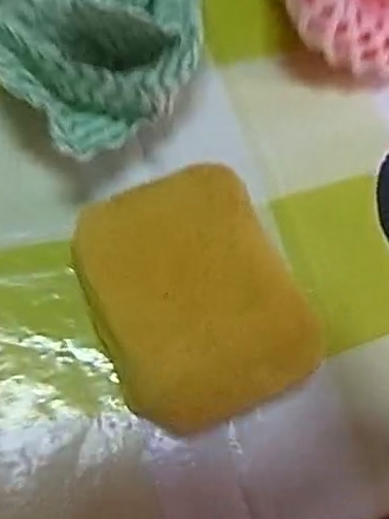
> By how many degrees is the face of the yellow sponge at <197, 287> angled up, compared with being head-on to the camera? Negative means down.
14
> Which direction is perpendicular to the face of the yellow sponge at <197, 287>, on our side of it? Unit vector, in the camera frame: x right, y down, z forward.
x=0.10, y=-0.29, z=-0.95
